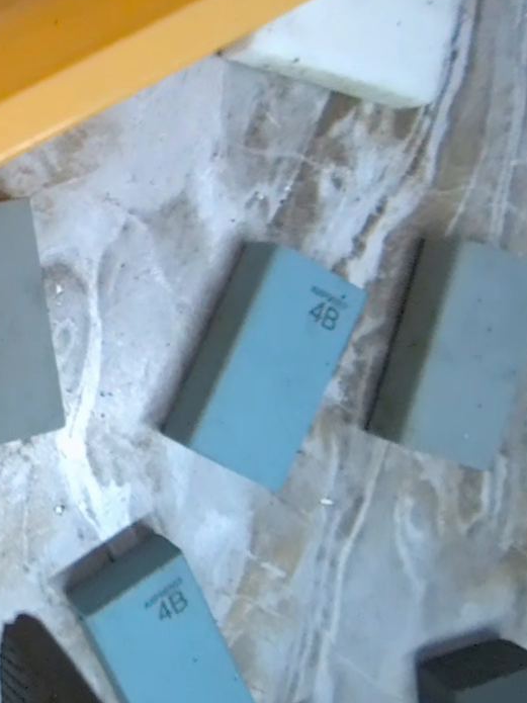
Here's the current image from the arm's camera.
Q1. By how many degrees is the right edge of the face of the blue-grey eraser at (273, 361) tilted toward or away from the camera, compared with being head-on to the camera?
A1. away by 40°

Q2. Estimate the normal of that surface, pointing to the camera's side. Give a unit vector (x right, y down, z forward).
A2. x=0.62, y=0.17, z=-0.77

